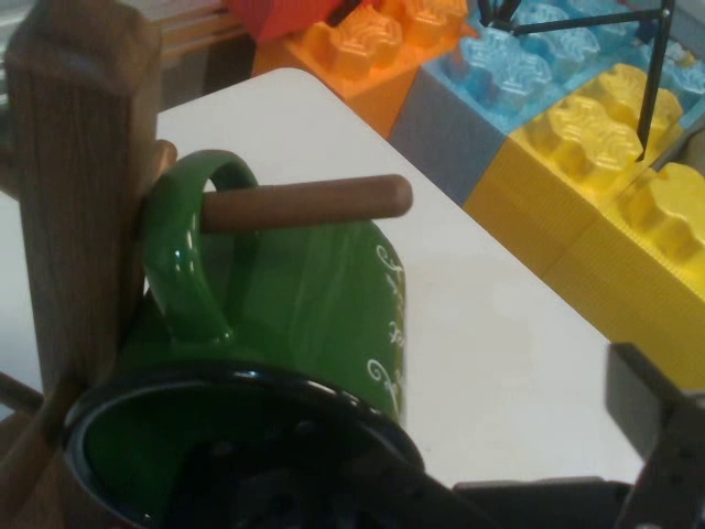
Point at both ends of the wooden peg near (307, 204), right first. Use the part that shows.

(412, 195) and (199, 213)

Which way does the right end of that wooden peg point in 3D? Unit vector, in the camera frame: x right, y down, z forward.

x=0.94, y=-0.05, z=-0.34

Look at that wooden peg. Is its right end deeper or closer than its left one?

Closer.

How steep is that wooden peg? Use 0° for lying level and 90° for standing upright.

35°.

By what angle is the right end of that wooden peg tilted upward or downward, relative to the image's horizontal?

5° up.

